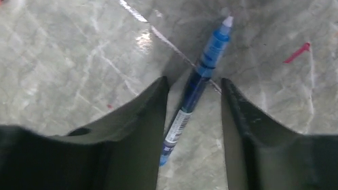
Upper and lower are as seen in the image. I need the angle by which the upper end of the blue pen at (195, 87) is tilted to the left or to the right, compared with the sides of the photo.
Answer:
right by 25 deg
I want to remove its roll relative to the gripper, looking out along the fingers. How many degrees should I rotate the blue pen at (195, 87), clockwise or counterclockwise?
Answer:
turn it CCW by 22 deg
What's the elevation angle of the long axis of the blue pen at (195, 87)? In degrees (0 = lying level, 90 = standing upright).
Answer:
1 deg
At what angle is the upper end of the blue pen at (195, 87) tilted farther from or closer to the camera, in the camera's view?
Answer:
closer by 42 deg
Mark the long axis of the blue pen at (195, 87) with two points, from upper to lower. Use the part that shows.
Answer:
(229, 16) and (159, 165)
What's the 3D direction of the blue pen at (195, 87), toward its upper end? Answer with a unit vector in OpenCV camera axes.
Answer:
x=0.28, y=-0.70, z=-0.66
